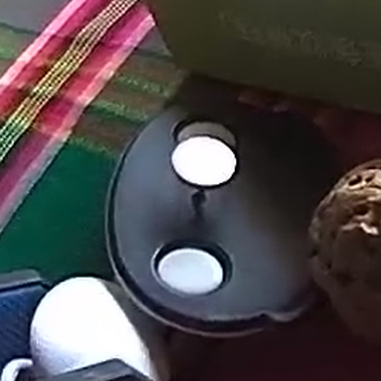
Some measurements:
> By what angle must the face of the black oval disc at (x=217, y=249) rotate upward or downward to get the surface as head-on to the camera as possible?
Turn it downward by 29 deg
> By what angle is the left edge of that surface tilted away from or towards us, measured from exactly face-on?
Away from us by 7 deg
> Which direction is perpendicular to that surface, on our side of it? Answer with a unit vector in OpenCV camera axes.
(-0.12, -0.53, -0.84)
